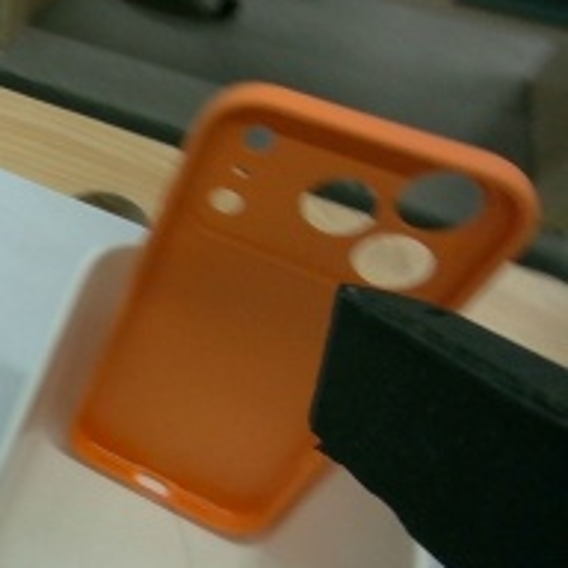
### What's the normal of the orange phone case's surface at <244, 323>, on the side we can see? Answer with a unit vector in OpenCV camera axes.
(-0.06, 0.54, -0.84)

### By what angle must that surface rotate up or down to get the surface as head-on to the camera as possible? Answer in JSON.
{"turn": "up", "degrees": 36}

